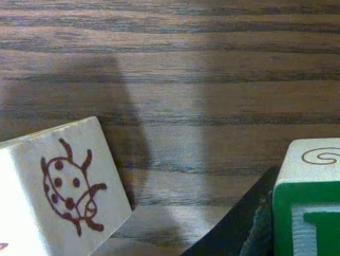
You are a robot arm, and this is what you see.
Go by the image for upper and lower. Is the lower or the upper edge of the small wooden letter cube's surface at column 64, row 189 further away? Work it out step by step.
Normal (right, down, forward): [0.86, -0.24, -0.44]
Result: Upper
